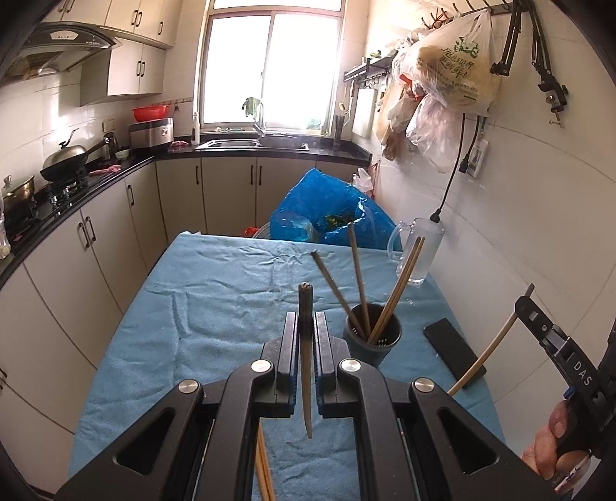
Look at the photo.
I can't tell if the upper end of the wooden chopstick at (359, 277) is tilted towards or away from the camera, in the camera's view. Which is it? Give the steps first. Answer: Ends: upper (349, 223); lower (367, 332)
Axis, lower to upper (right, down, forward): (-0.21, -0.97, -0.11)
Result: Towards the camera
